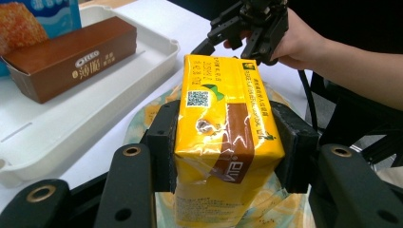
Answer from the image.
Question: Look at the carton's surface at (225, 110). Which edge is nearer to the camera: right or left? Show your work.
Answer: Normal (right, down, forward): x=0.09, y=-0.65, z=-0.75
Result: Left

